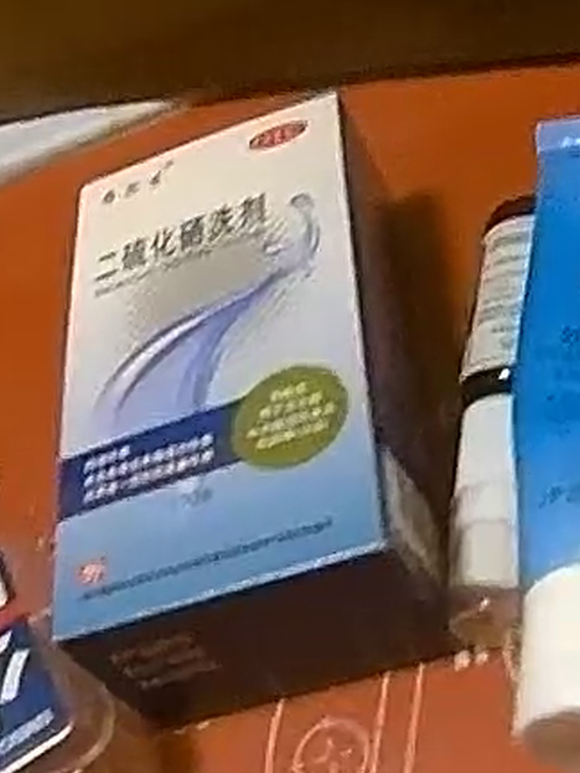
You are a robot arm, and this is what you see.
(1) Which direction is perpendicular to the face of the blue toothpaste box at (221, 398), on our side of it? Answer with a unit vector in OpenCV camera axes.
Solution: (-0.40, -0.57, -0.72)
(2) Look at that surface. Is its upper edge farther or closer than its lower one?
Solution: farther
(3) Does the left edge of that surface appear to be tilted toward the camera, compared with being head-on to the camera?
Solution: no
